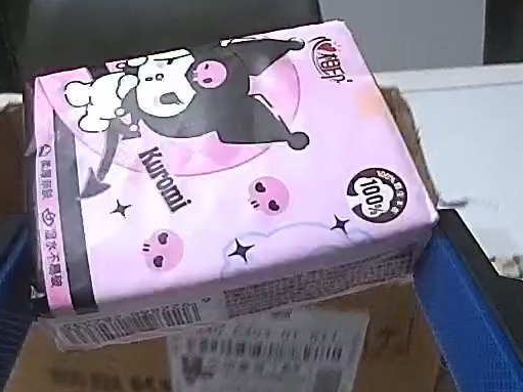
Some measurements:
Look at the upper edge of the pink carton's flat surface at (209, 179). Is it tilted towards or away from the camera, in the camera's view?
away from the camera

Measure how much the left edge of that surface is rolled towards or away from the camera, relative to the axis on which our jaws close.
3 degrees away from the camera

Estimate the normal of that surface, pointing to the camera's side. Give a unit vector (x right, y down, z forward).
(0.00, -0.40, -0.92)

